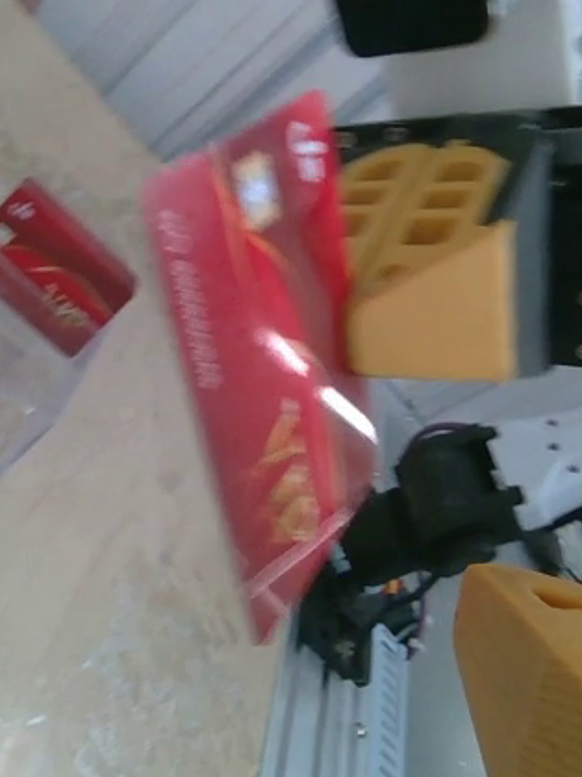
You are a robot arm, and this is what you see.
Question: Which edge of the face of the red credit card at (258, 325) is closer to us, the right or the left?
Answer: left

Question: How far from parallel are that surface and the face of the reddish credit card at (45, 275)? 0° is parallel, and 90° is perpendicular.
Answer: 40 deg

